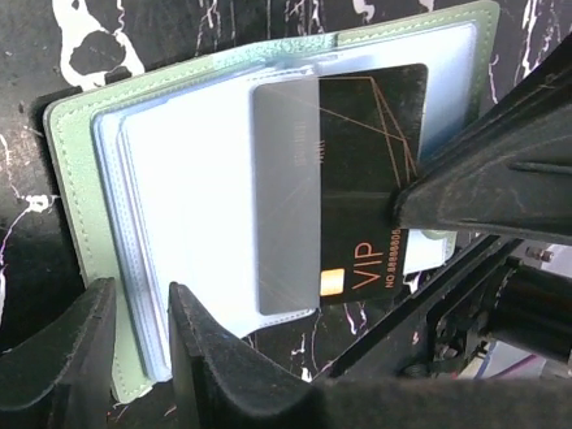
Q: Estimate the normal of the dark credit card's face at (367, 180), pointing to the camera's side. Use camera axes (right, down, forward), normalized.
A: [0.32, 0.35, -0.88]
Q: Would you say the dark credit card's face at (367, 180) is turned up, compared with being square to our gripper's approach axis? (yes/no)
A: yes
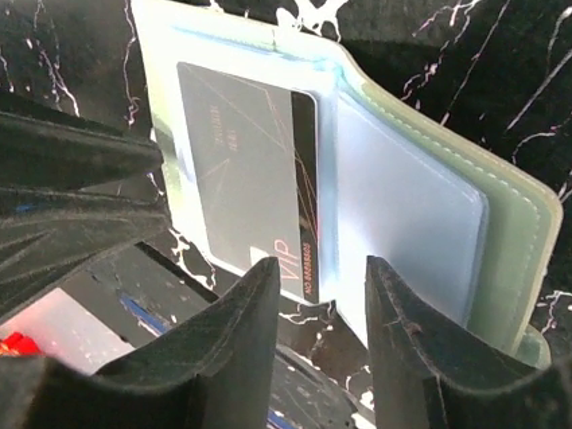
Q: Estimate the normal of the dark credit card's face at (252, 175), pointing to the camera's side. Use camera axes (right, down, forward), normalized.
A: [-0.59, 0.50, -0.63]
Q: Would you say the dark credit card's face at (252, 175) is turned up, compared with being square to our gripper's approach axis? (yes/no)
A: yes
